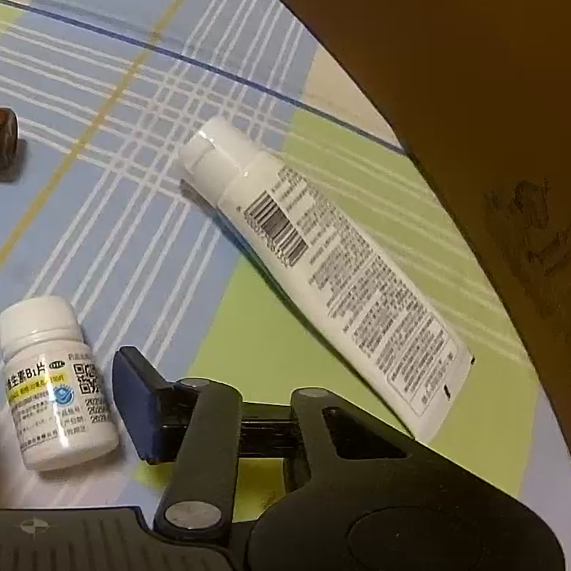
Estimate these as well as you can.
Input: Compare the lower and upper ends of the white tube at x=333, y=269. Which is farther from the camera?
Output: lower
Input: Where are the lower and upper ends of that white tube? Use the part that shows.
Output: x=457, y=414 and x=194, y=134
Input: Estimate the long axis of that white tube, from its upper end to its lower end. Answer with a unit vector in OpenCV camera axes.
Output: x=0.70, y=0.69, z=0.15
